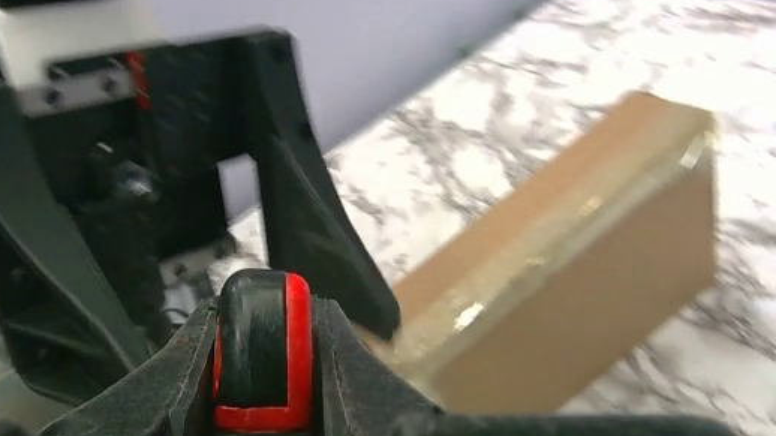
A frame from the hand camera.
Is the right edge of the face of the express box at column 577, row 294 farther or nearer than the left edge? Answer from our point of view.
farther
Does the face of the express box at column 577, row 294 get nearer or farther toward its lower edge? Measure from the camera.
farther
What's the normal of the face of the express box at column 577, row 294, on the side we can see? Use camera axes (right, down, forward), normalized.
[0.52, 0.48, -0.71]
